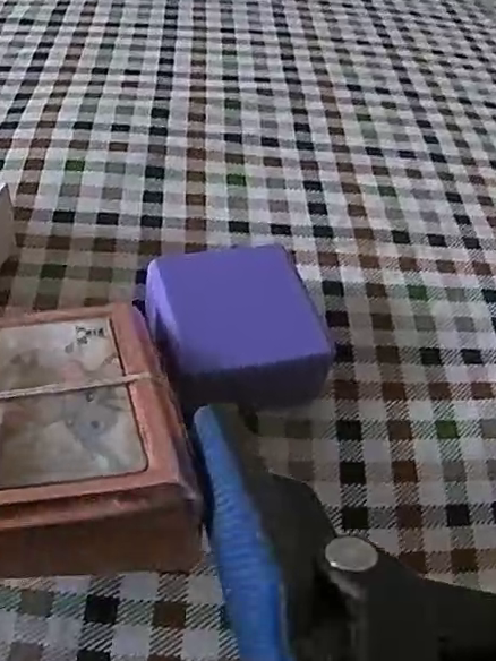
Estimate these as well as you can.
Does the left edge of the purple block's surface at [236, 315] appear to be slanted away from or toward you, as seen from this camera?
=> toward me
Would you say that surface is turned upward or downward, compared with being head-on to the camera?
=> upward
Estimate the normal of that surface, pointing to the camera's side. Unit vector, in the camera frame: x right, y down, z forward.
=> [0.15, -0.64, -0.75]
